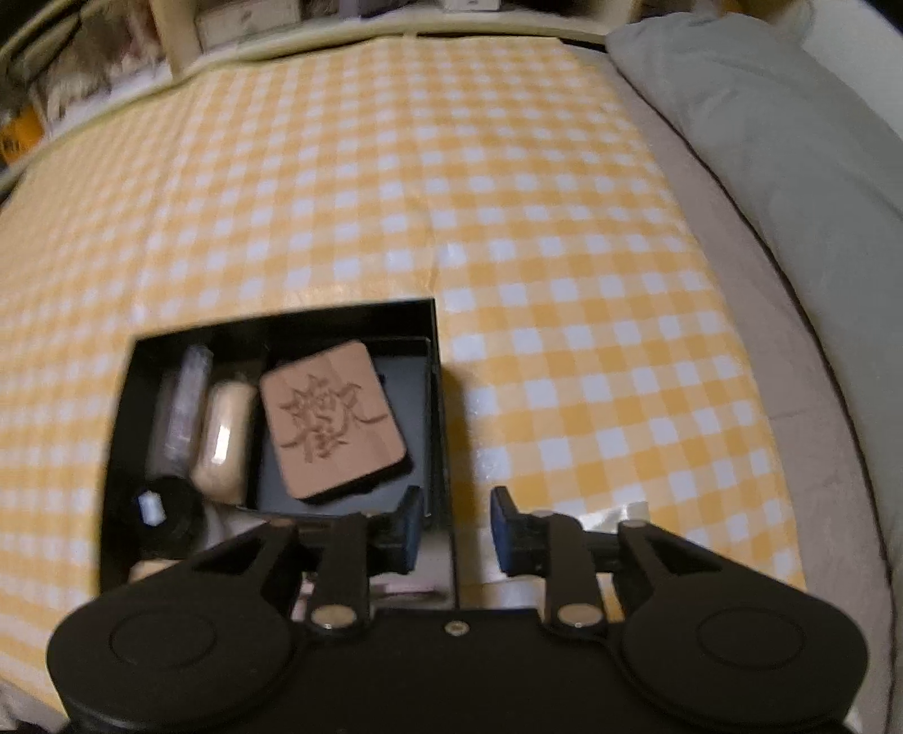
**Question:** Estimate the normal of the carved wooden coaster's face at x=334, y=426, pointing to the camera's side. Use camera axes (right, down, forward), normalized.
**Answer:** x=0.00, y=-0.48, z=-0.88

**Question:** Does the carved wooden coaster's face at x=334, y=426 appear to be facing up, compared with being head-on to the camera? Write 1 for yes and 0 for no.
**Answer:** 1

